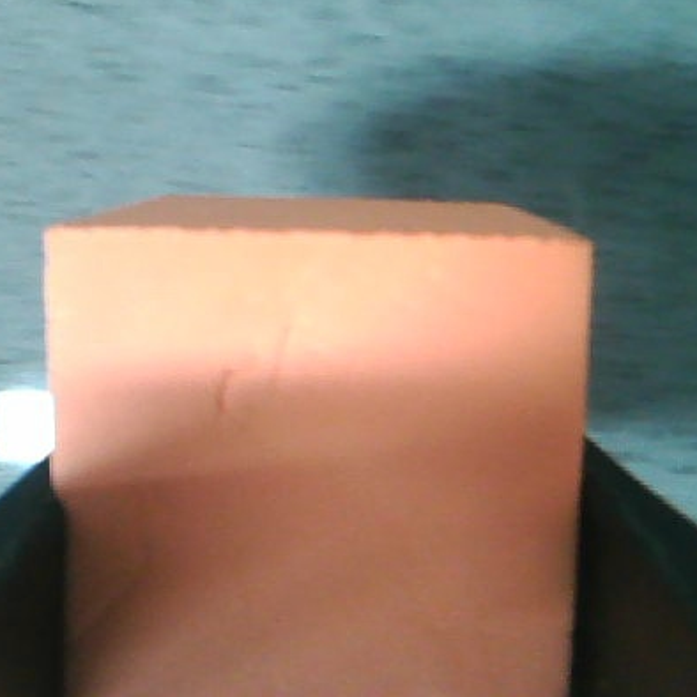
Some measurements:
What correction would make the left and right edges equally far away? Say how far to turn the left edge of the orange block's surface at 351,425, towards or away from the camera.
0°.

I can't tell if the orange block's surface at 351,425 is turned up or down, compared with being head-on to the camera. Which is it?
Down.

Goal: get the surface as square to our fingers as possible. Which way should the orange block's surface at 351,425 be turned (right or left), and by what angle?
Turn it right by 2°.

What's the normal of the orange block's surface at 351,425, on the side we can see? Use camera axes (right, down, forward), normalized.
x=-0.01, y=0.20, z=-0.98

